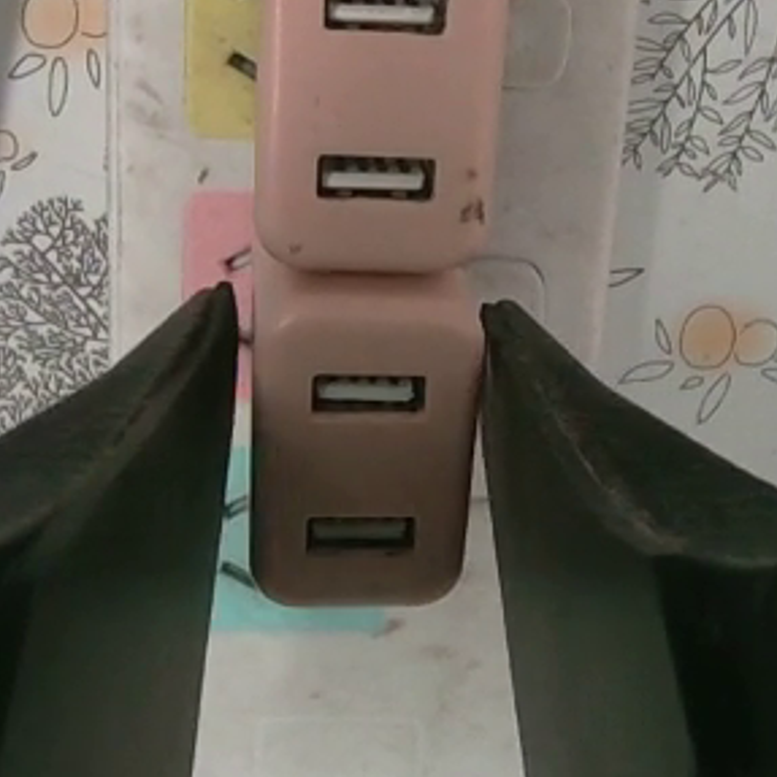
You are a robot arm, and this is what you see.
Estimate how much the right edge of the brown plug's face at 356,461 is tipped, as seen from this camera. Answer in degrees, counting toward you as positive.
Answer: -5
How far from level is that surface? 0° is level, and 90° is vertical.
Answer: 2°
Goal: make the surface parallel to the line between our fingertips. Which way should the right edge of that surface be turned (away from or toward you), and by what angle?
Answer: Turn it 5° toward me
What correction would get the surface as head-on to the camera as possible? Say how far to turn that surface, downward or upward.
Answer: Turn it 30° upward
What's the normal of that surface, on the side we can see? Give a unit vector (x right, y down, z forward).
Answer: (0.10, 0.44, -0.89)
